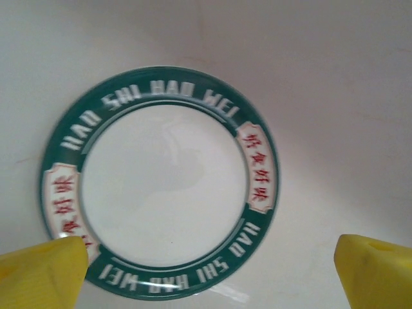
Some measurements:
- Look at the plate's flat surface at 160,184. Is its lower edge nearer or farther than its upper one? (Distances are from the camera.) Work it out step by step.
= Normal (right, down, forward): [0.24, 0.12, -0.96]
Result: farther
